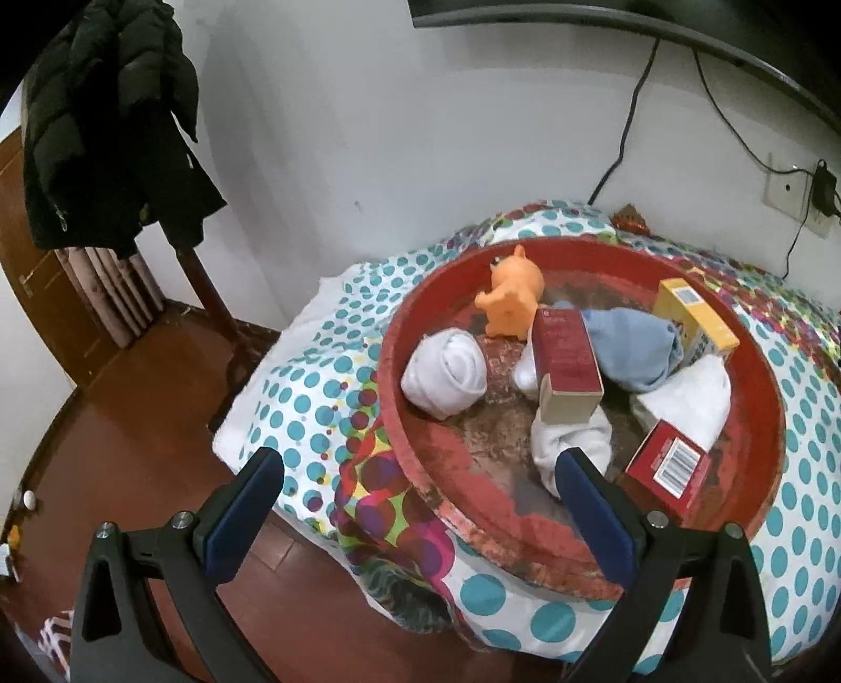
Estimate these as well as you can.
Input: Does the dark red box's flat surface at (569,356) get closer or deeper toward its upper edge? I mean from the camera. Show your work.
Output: Normal (right, down, forward): (-0.09, -0.68, -0.73)
Result: Deeper
